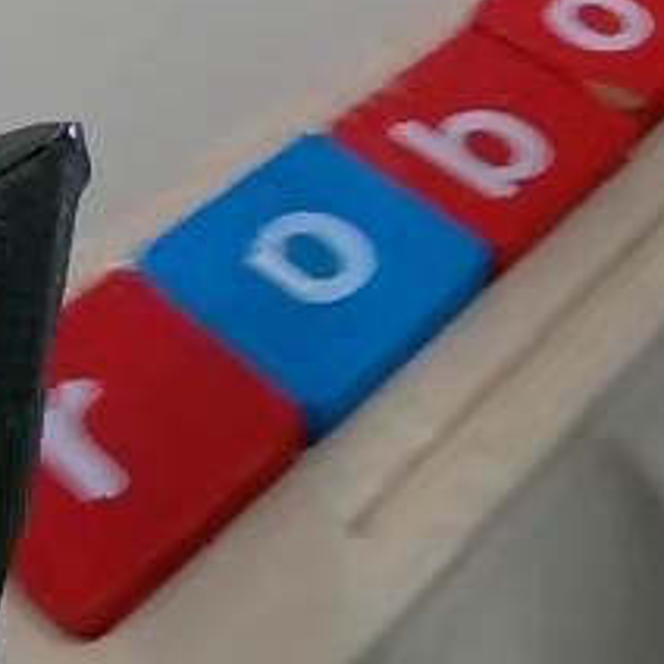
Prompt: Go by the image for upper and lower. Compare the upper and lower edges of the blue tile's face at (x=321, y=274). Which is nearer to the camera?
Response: the lower edge

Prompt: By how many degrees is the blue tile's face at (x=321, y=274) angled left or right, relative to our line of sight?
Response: right by 2°

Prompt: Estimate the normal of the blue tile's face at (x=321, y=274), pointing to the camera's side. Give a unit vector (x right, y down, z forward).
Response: x=0.03, y=-0.57, z=-0.82

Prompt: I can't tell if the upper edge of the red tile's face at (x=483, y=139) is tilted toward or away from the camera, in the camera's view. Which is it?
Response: away from the camera

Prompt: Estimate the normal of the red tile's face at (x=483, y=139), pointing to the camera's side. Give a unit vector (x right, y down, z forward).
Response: x=0.03, y=-0.60, z=-0.80

